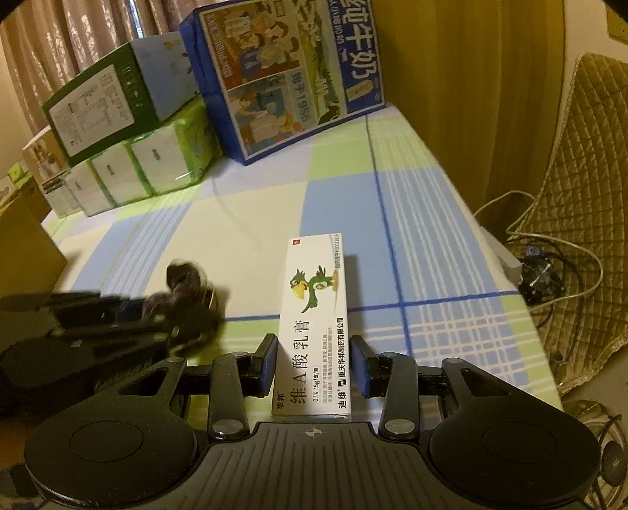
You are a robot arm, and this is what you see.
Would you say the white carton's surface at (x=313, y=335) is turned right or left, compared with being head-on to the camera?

Left

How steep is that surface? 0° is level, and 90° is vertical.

3 degrees

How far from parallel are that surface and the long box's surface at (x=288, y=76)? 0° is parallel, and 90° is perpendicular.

86 degrees

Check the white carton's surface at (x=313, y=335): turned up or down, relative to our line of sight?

Up

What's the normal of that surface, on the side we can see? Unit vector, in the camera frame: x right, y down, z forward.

(-0.14, -0.68, -0.72)

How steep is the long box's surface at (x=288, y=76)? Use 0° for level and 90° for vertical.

88 degrees

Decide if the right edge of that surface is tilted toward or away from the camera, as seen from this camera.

Away from the camera

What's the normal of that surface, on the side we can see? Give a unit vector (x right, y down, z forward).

(0.58, 0.48, -0.66)

